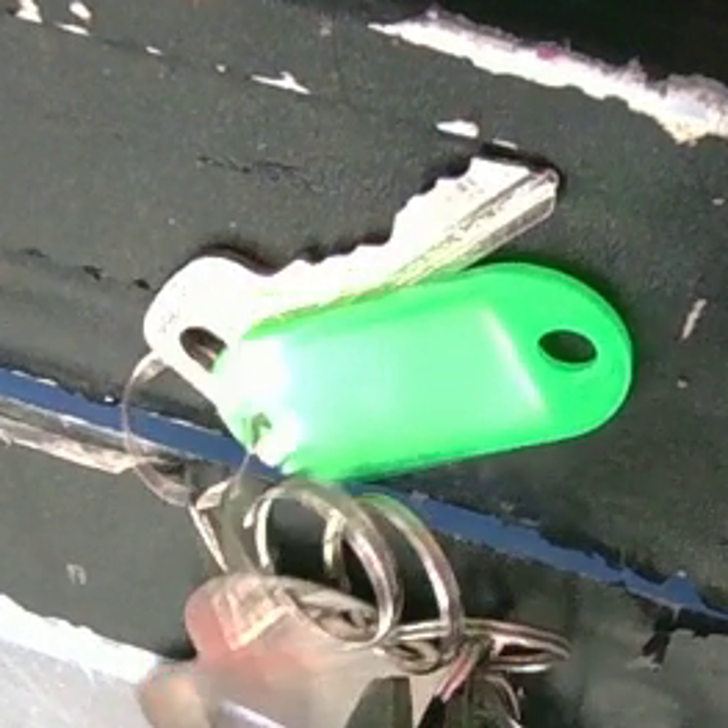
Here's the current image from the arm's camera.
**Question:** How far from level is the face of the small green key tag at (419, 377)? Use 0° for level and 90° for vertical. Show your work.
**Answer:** Normal (right, down, forward): x=-0.31, y=0.60, z=-0.74
Up: x=-0.34, y=0.64, z=-0.69
Result: 4°

